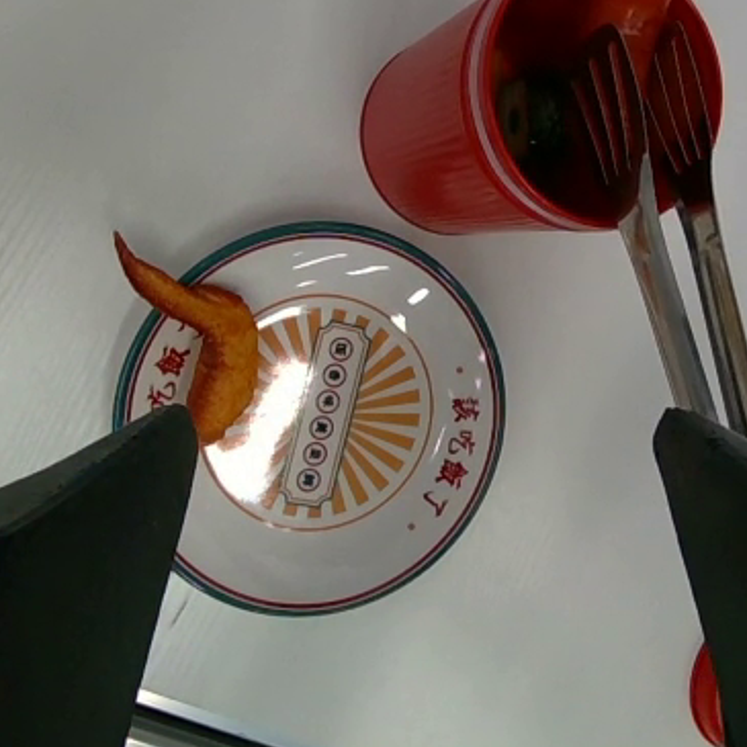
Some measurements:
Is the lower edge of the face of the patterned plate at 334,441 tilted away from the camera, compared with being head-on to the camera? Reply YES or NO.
YES
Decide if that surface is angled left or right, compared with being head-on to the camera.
right
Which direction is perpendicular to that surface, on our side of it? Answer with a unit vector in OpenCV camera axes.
[0.30, 0.13, -0.95]
